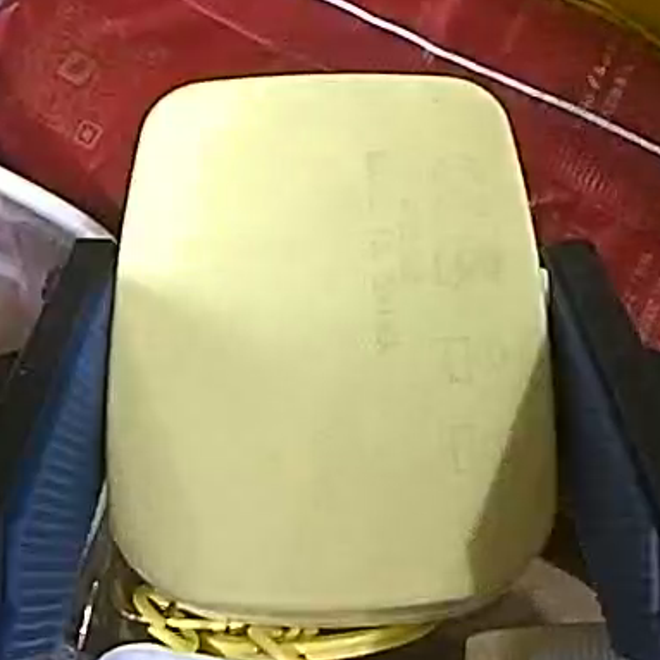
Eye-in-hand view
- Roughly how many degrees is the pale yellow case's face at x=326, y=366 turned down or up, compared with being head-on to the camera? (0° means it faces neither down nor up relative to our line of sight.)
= 13 degrees up
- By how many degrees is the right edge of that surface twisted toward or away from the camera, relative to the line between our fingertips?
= 0 degrees
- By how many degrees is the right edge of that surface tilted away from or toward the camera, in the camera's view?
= 0 degrees
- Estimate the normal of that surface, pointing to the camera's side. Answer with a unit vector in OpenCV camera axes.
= [0.01, -0.26, -0.97]
